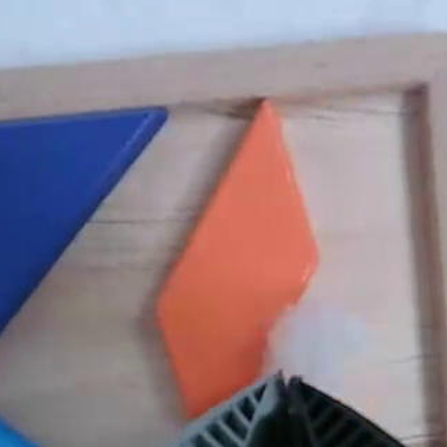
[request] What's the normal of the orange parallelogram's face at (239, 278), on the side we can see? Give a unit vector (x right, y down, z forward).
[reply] (-0.03, -0.05, -1.00)
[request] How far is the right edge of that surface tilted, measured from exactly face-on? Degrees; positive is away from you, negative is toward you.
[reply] 0
